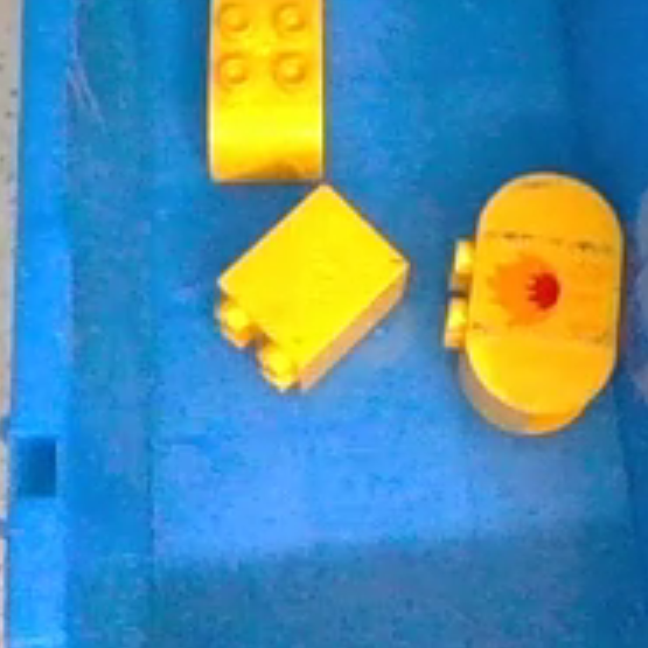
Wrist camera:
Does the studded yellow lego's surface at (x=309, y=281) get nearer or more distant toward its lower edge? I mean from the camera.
nearer
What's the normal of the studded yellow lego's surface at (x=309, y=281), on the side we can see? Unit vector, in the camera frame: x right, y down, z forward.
x=-0.01, y=-0.22, z=-0.98
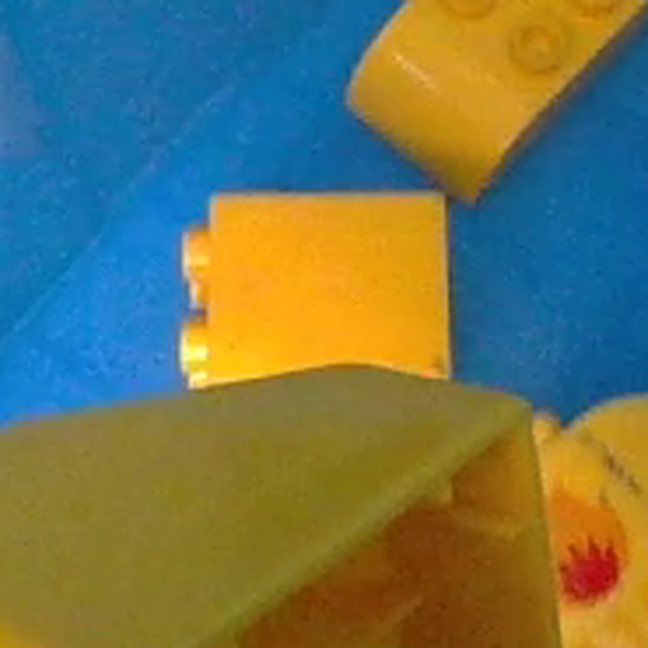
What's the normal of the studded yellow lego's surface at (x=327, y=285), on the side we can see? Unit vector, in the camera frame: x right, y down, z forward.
x=-0.01, y=-0.26, z=-0.97
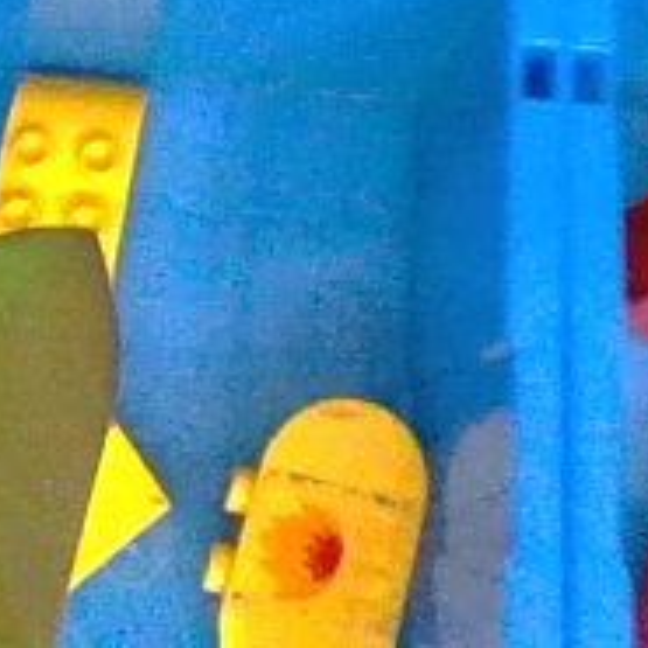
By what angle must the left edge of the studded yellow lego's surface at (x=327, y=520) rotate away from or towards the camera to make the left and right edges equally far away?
turn it 3 degrees away from the camera
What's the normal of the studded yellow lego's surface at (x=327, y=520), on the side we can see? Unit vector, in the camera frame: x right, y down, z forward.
x=0.05, y=-0.10, z=-0.99
